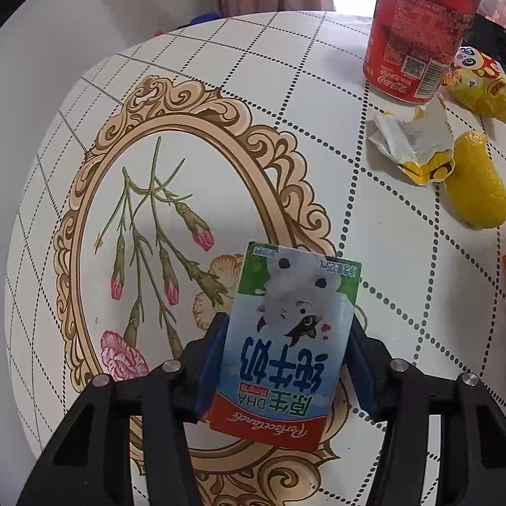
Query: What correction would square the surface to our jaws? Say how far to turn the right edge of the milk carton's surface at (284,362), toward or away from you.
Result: Turn it toward me by 3°.
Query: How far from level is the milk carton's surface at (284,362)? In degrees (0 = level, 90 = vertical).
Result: 6°.
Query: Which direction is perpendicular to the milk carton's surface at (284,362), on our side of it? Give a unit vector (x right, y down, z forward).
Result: x=-0.05, y=-0.19, z=-0.98
